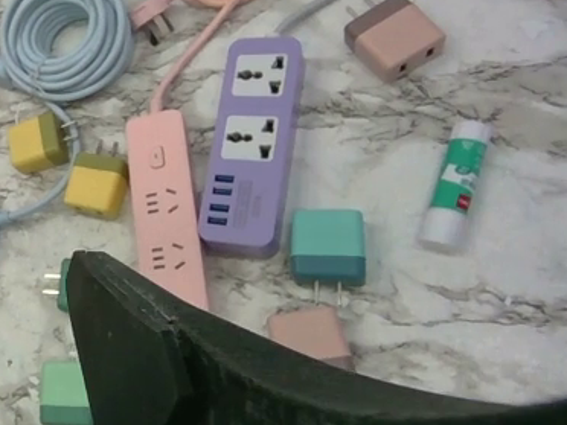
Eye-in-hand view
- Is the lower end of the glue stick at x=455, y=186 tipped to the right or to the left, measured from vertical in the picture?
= Left
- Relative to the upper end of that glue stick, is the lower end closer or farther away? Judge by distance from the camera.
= Closer
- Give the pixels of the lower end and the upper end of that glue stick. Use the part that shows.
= x=437, y=250 and x=473, y=121
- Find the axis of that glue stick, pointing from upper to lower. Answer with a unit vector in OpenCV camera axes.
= [-0.27, 0.93, -0.24]
